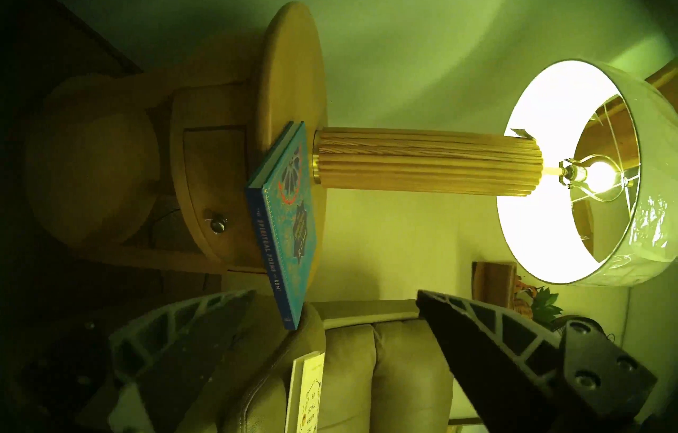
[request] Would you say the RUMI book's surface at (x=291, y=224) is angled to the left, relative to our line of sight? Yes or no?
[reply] no
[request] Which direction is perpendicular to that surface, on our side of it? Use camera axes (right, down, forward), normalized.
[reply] [1.00, 0.04, -0.08]
